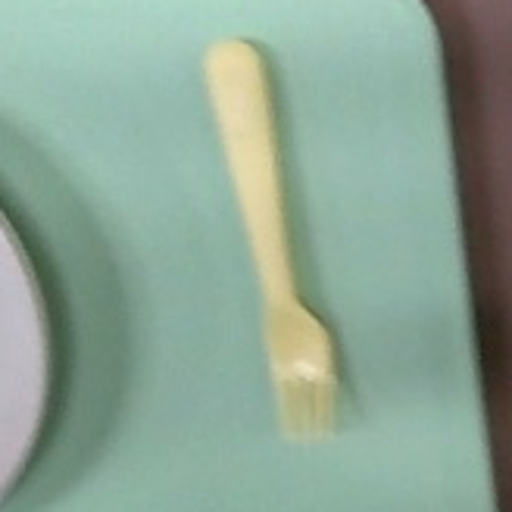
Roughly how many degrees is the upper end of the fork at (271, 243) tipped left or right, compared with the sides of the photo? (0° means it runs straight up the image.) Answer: left by 13 deg
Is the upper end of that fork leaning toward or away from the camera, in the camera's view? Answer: toward
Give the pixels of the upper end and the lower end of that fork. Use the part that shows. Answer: (225, 41) and (316, 438)
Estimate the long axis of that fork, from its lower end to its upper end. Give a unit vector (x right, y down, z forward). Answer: (-0.20, -0.96, -0.17)
